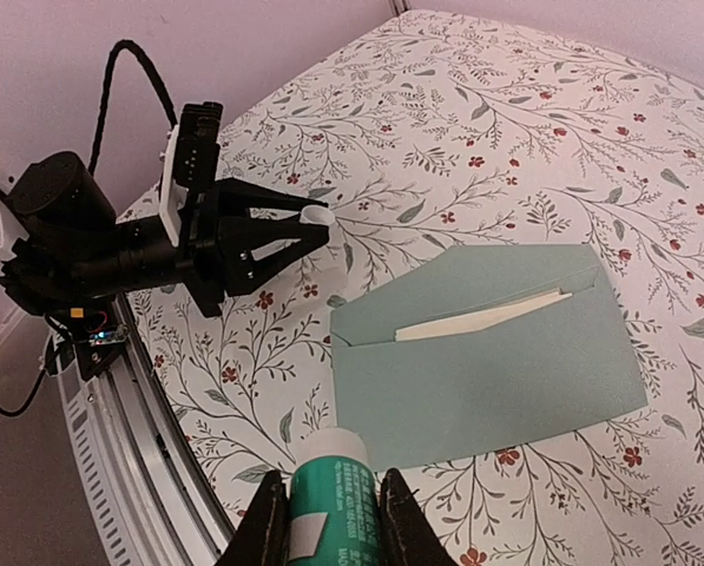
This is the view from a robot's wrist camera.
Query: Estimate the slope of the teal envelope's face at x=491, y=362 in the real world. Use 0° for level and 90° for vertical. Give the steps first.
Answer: Normal (right, down, forward): x=-0.28, y=-0.52, z=-0.80
Up: x=-0.29, y=-0.54, z=-0.79
Result: 1 deg
